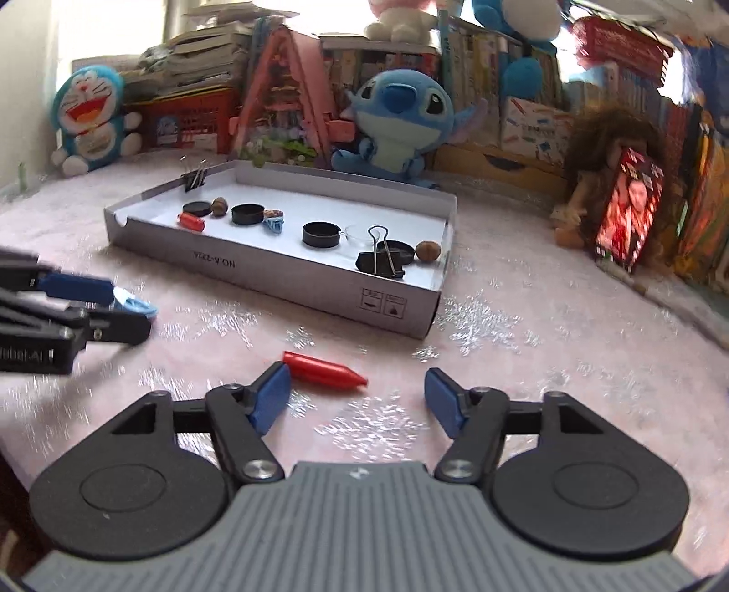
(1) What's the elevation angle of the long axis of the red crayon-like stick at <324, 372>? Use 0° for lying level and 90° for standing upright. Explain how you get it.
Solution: Ends: right <367, 384>; left <281, 360>
Axis, left to right (right, down, forward): [0.97, 0.25, 0.00]
Up: [0.11, -0.82, -0.56]
Result: 6 degrees
